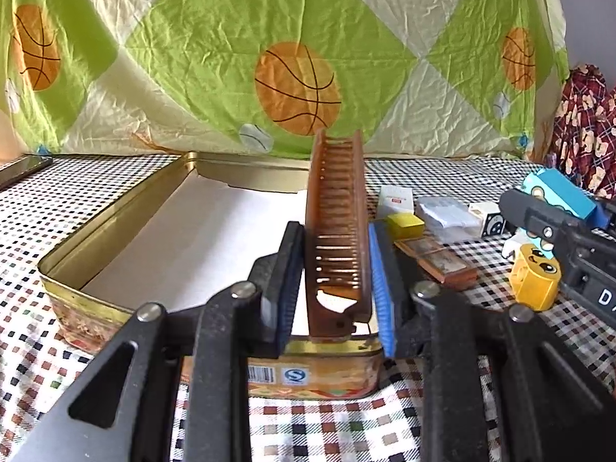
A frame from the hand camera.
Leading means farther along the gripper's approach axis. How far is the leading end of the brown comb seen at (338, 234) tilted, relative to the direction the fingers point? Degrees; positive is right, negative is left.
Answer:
1
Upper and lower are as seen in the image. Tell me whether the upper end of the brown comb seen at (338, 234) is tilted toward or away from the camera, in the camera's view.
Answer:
Away.
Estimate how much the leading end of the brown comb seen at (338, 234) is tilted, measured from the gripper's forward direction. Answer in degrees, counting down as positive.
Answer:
-35
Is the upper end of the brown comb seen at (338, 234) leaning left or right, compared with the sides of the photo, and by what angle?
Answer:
0 degrees.
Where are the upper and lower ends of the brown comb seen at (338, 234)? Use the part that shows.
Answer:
(338, 130) and (338, 338)
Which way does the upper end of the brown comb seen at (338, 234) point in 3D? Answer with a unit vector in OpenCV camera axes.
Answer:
(0.05, -0.91, 0.42)
